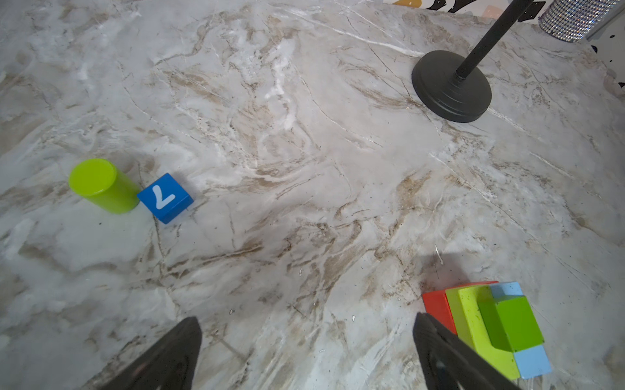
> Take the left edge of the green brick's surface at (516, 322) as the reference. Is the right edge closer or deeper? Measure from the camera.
Deeper.
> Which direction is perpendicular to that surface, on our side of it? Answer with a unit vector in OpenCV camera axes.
[0.16, -0.39, -0.90]
